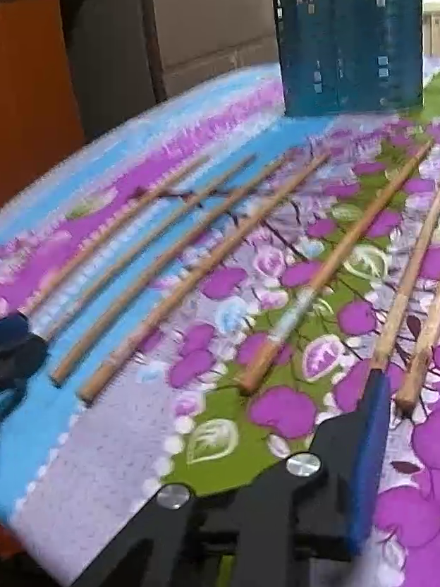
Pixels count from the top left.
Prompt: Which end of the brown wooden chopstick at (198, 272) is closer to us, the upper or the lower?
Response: the lower end

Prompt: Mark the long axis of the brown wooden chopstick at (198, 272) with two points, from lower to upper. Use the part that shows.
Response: (84, 402) and (328, 155)

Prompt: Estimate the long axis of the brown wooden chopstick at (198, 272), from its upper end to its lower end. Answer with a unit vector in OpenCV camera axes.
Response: (-0.58, 0.61, -0.53)

